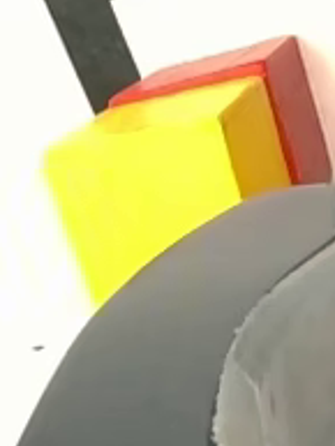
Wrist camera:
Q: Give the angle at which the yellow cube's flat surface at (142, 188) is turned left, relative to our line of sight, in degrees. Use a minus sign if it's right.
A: 20
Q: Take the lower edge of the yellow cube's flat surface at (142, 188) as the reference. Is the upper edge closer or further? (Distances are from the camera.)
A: Closer.
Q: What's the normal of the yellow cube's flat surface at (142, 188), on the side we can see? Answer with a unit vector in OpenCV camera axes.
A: [-0.31, 0.32, -0.89]
